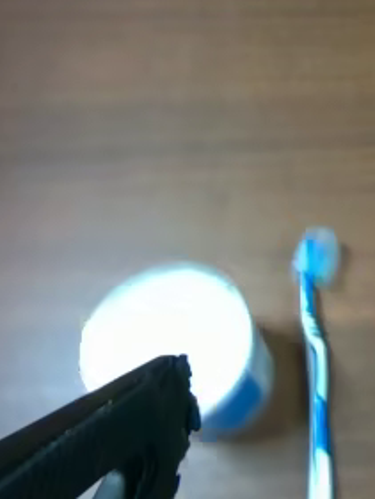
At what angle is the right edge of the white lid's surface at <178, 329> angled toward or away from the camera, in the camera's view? Toward the camera by 16 degrees.
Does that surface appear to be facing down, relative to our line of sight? No.
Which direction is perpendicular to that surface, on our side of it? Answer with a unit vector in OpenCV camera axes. x=-0.26, y=-0.32, z=-0.91
